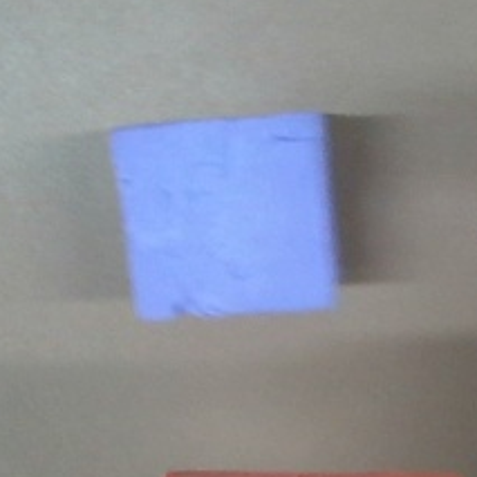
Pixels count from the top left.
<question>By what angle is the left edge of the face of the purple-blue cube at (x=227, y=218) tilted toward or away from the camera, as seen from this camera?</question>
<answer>7 degrees away from the camera</answer>
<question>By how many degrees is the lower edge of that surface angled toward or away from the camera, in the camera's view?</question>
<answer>7 degrees away from the camera</answer>
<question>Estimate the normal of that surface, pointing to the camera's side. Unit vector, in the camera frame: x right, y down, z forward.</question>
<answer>[-0.12, 0.15, -0.98]</answer>
